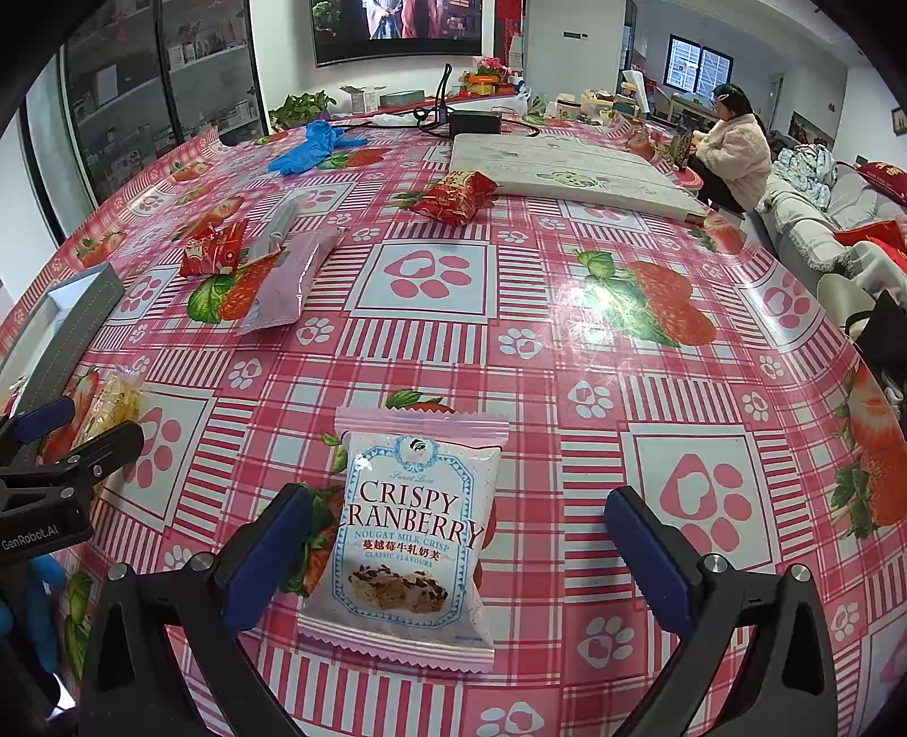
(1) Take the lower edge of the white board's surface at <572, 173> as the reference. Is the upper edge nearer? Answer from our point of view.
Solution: No.
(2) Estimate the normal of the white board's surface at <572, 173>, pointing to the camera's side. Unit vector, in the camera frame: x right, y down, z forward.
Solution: x=-0.02, y=-0.63, z=-0.78
